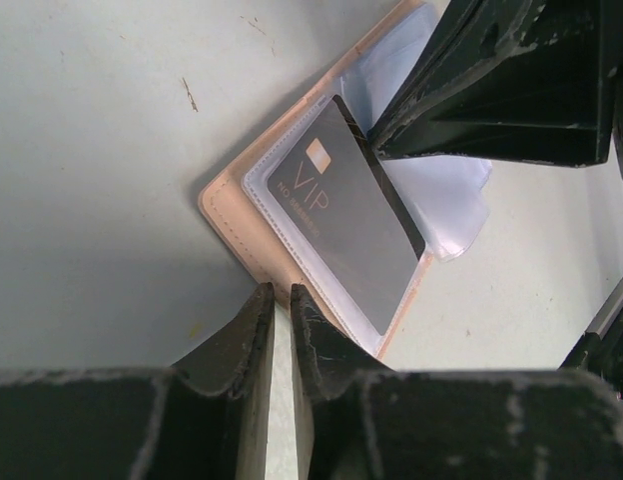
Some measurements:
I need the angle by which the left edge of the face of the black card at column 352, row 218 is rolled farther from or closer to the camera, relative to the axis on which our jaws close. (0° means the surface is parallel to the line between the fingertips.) 40° closer
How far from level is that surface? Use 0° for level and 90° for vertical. 2°
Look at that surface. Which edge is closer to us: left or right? Left
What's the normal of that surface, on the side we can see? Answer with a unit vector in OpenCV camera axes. [0.68, -0.04, -0.73]
